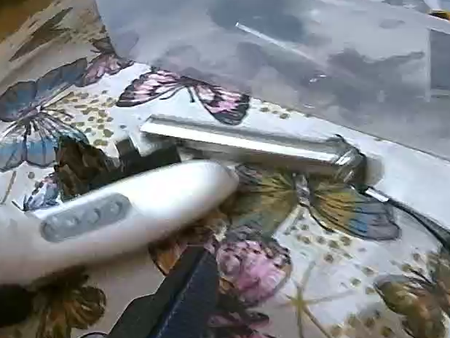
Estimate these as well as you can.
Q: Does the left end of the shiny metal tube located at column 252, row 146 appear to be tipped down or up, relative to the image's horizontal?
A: Up
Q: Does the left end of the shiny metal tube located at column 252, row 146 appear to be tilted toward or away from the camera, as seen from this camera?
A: Away
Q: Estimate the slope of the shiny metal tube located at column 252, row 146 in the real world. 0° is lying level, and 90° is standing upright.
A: 2 degrees
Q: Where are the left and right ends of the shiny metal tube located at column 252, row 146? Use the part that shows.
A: column 141, row 126 and column 365, row 166
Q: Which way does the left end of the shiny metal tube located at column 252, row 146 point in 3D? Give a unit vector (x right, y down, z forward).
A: [-0.92, -0.18, 0.34]
